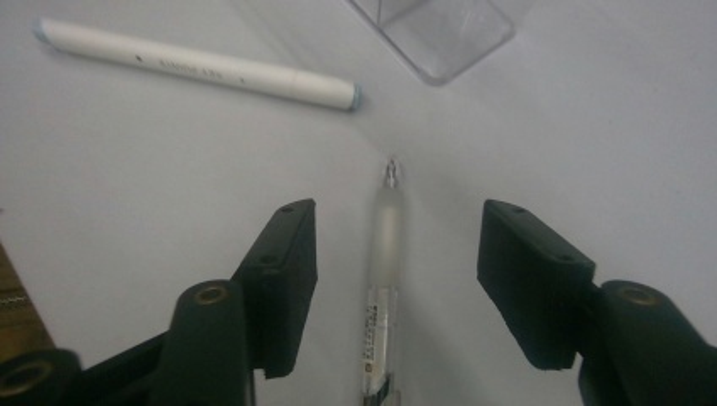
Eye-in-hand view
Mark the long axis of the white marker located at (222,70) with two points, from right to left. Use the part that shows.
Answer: (360,98) and (34,31)
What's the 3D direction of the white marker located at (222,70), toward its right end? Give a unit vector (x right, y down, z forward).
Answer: [0.97, 0.22, -0.05]
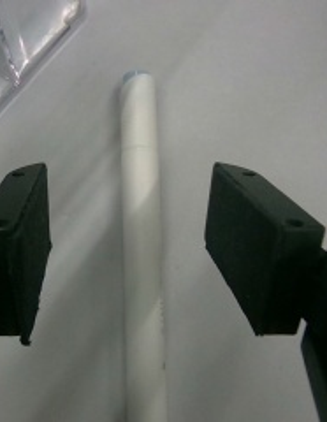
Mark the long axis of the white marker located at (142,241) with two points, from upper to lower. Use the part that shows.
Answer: (137,72) and (146,421)
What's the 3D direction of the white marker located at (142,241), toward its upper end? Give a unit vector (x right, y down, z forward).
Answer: [-0.03, -1.00, 0.07]
